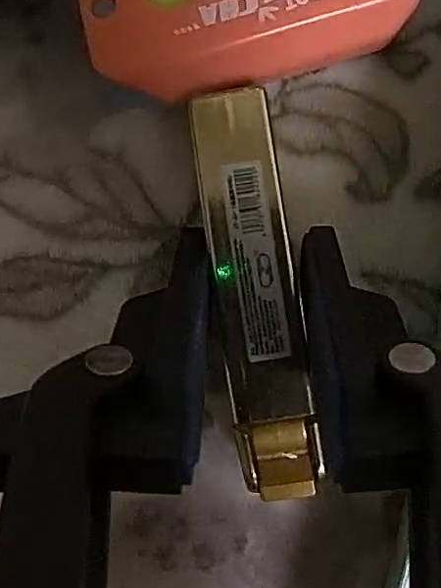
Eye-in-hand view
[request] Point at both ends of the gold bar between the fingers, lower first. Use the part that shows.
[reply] (289,499) and (226,91)
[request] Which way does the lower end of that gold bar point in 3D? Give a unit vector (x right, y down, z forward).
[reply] x=0.14, y=0.99, z=0.04
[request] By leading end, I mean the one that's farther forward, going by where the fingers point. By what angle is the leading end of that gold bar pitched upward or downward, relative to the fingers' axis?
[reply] Up by 59 degrees
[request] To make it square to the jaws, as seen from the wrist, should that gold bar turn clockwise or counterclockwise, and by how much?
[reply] Turn it CW by 10 degrees
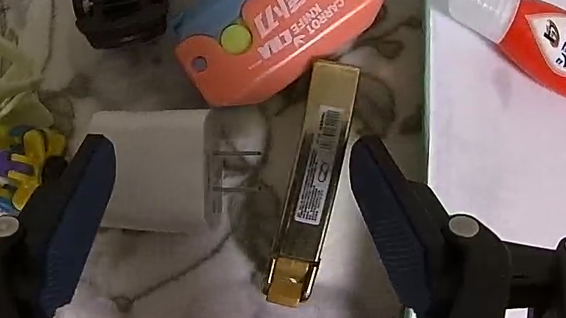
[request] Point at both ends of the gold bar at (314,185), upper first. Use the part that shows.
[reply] (337,61) and (284,305)
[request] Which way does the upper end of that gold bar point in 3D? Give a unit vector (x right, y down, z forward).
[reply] x=0.20, y=-0.98, z=-0.02
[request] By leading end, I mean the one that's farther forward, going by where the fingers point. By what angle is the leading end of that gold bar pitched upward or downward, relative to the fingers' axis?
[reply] Up by 61 degrees
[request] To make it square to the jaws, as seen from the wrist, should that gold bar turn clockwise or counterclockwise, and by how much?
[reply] Turn it CCW by 14 degrees
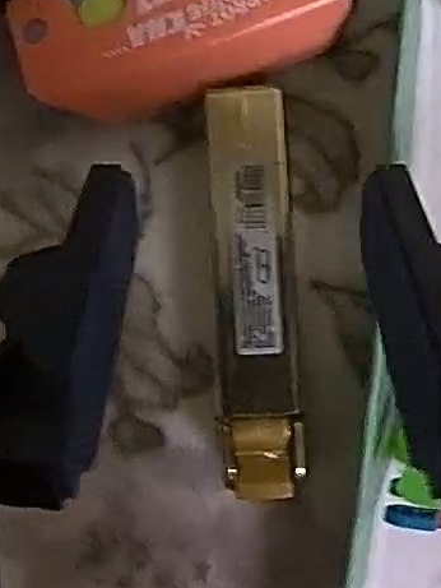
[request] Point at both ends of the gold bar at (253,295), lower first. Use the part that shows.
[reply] (263,500) and (244,87)
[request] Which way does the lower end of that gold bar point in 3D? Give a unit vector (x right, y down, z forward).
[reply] x=0.04, y=1.00, z=0.01
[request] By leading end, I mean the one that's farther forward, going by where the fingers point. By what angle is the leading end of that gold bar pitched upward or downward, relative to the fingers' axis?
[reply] Up by 53 degrees
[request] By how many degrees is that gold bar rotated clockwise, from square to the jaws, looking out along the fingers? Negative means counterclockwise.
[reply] -3
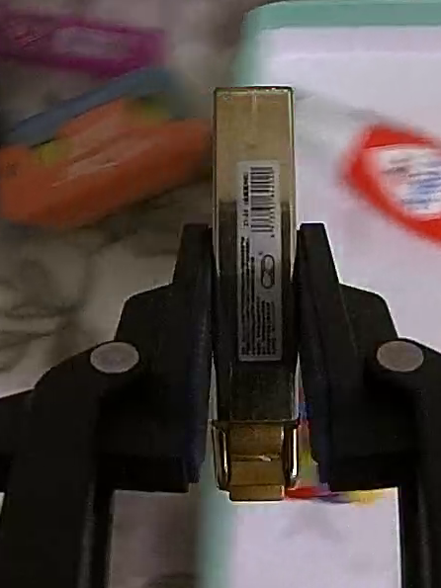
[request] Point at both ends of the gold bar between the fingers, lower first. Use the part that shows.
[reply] (256,500) and (253,87)
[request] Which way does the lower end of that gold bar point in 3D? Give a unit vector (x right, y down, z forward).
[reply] x=0.00, y=1.00, z=0.09
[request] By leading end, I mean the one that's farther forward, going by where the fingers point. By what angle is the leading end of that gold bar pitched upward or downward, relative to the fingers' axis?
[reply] Up by 61 degrees
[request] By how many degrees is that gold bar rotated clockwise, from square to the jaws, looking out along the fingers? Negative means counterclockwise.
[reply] -1
